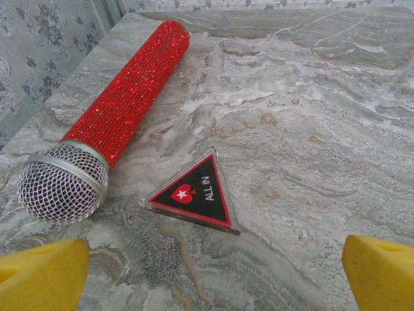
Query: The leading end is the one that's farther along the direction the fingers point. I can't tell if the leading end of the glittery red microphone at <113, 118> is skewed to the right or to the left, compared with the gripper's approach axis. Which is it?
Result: Right.
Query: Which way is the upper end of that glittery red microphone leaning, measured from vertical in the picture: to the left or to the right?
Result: Right.
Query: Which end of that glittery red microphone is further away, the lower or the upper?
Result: Upper.
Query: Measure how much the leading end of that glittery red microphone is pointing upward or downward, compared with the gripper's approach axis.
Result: Up by 23°.
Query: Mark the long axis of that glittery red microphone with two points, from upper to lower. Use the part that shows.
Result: <181, 25> and <40, 219>
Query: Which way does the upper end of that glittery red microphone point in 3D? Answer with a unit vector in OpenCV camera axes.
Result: [0.23, -0.73, 0.64]
